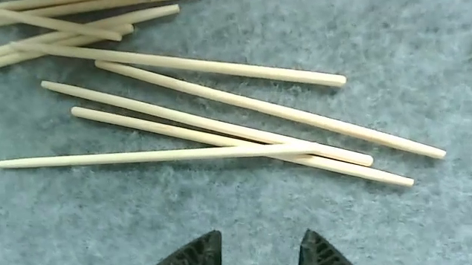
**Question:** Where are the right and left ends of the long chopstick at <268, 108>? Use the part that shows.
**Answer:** <445, 154> and <96, 62>

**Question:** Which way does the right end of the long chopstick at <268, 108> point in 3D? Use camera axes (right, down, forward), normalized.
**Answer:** (0.94, 0.26, -0.22)

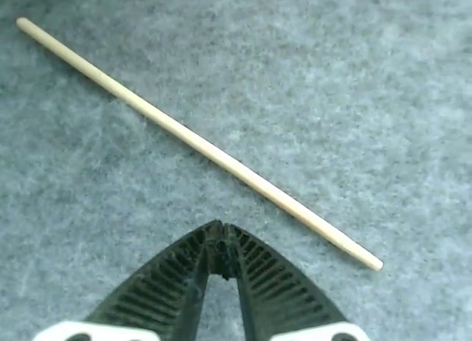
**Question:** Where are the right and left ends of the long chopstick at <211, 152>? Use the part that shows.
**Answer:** <382, 267> and <16, 21>

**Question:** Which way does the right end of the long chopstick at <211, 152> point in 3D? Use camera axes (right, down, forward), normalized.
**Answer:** (0.82, 0.55, -0.13)

